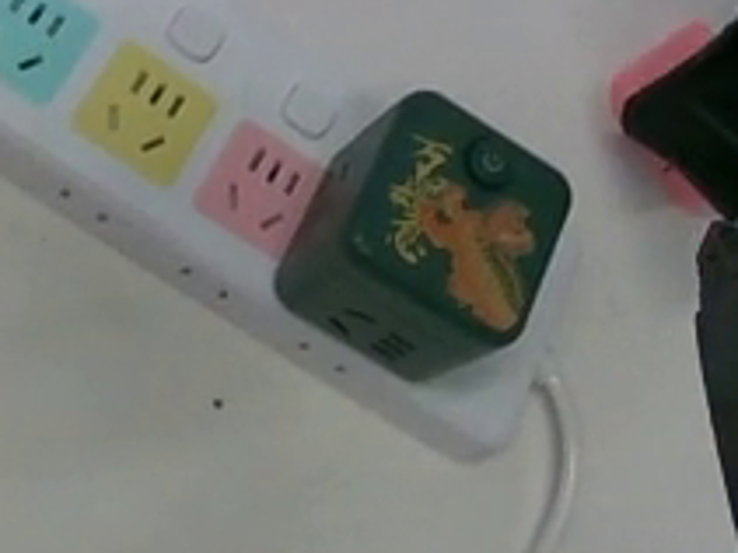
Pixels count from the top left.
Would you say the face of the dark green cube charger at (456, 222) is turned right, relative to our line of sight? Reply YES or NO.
YES

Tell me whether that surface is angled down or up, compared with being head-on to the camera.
Up.

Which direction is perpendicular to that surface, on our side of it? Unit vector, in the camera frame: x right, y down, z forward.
(0.40, -0.24, -0.89)

